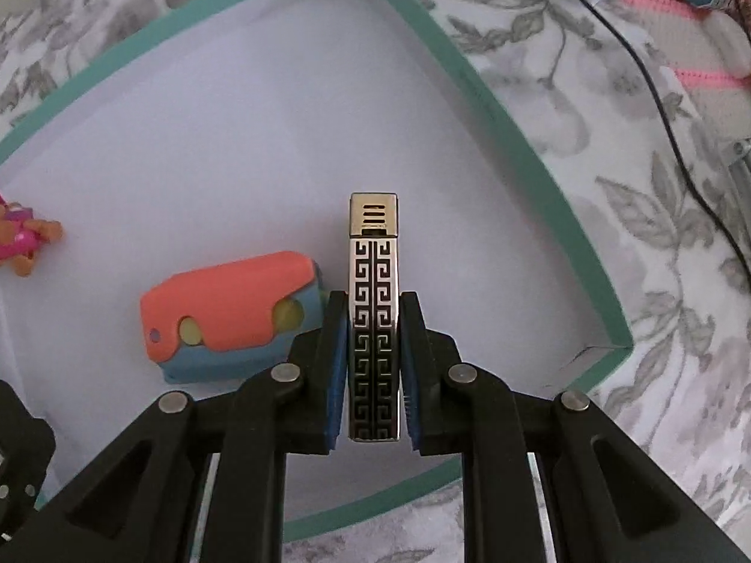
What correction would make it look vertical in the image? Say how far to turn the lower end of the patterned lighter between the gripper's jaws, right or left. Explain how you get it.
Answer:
Ends: lower [372, 441]; upper [375, 193]
Result: Turn it 1° right
